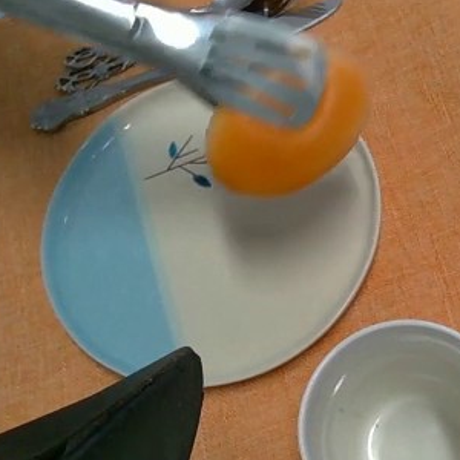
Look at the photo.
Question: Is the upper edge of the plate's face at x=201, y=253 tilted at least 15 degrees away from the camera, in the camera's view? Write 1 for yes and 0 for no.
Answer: 1

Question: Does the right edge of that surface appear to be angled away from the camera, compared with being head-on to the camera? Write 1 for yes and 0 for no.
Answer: 0

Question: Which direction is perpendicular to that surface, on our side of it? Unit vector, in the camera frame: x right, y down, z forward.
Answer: (-0.31, -0.42, -0.86)

